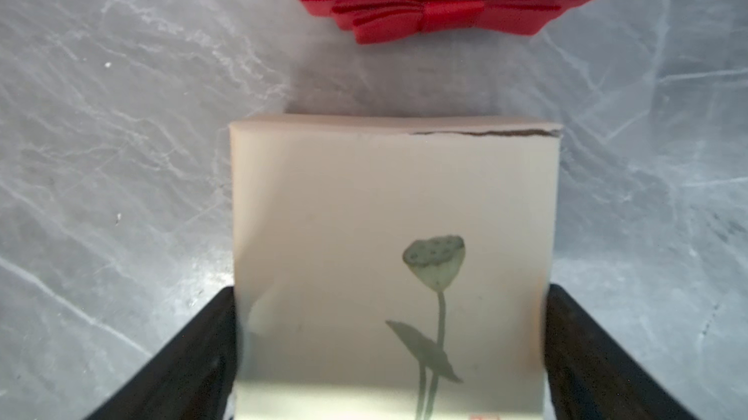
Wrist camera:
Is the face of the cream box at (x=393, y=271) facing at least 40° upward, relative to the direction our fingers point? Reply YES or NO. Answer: NO
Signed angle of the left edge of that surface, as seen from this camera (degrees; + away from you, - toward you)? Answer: 0
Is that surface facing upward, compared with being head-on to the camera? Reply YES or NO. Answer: NO
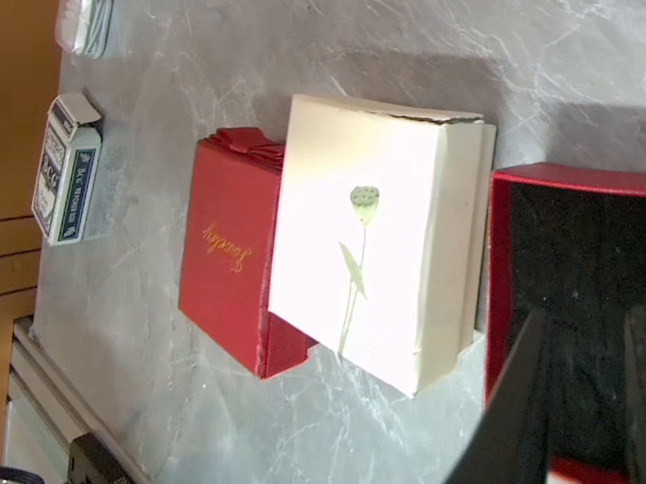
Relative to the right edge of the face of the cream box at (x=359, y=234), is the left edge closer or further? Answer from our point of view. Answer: further
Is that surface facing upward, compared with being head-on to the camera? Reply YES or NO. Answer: NO
